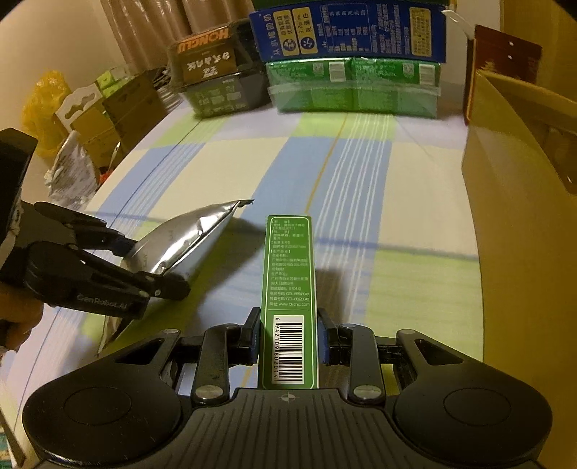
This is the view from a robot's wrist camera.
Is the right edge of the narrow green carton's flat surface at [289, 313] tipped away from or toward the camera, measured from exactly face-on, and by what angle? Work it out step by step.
Normal (right, down, forward): (-0.02, -0.56, -0.83)
Result: Toward by 1 degree
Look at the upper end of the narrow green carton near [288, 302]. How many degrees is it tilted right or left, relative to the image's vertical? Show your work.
Ends: upper [289, 215]; lower [288, 389]
Result: 0 degrees
